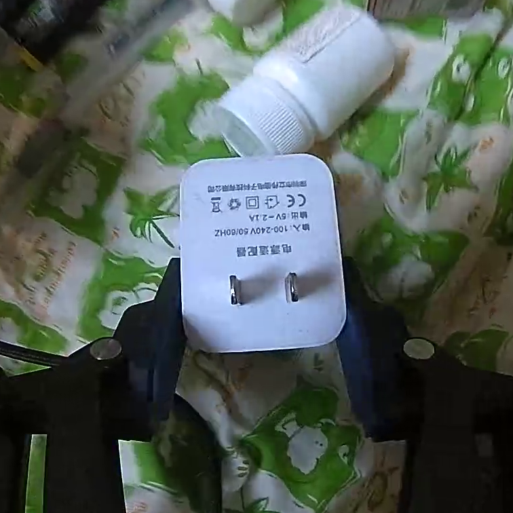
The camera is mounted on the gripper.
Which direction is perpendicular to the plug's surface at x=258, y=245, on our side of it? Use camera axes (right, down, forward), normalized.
[-0.04, -0.22, -0.97]
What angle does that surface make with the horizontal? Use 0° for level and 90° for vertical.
9°
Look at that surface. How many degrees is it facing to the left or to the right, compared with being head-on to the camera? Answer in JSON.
{"direction": "left", "degrees": 2}
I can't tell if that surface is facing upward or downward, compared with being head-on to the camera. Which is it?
up
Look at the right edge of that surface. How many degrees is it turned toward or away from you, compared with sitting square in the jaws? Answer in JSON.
{"direction": "toward", "degrees": 2}
